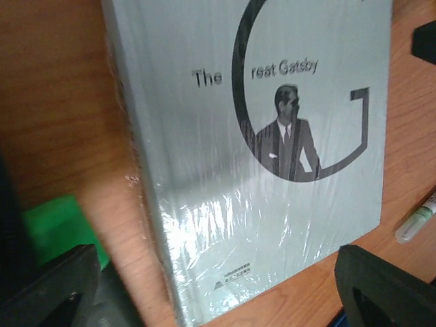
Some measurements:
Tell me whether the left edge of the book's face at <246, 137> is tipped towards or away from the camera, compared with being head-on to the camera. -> Towards the camera
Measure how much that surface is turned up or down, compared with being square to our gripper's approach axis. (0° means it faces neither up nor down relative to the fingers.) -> Up by 12°
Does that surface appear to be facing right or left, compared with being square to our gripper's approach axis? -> Right
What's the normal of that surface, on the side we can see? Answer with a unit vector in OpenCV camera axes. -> [0.47, 0.19, -0.86]
